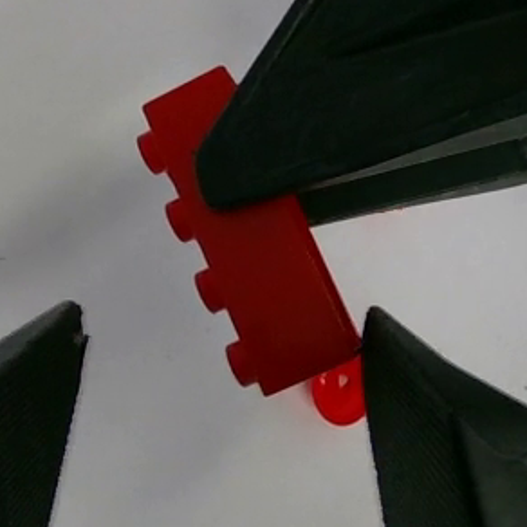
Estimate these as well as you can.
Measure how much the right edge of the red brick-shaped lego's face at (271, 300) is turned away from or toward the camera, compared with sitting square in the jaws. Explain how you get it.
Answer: Normal (right, down, forward): x=-0.15, y=0.06, z=-0.99
Line between the fingertips: x=1.00, y=0.01, z=0.02
Result: 10° toward the camera.
